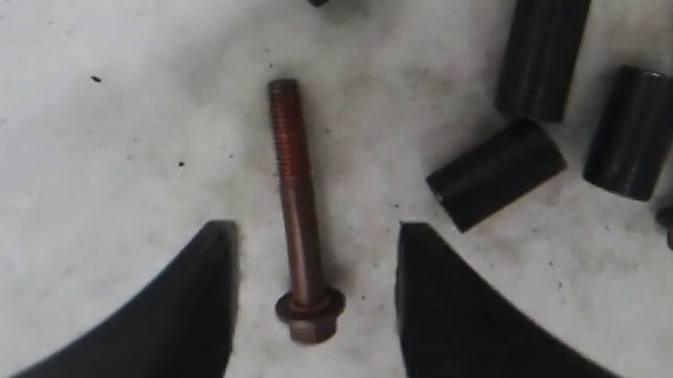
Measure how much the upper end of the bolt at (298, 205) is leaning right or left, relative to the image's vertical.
7 degrees left.
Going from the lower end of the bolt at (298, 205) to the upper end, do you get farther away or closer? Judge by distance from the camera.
Closer.
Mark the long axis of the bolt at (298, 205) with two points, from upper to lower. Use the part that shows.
(284, 79) and (314, 344)
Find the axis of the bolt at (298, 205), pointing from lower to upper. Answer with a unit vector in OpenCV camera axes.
(-0.10, -0.95, -0.29)
